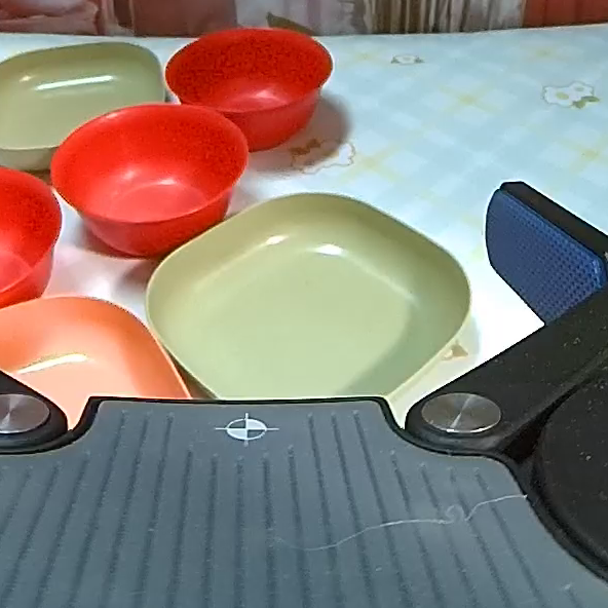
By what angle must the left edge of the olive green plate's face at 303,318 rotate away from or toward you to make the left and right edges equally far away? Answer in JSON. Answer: {"turn": "toward", "degrees": 2}
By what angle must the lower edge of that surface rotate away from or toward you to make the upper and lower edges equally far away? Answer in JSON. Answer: {"turn": "away", "degrees": 38}
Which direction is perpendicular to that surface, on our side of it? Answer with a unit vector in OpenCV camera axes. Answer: x=-0.03, y=-0.64, z=-0.77
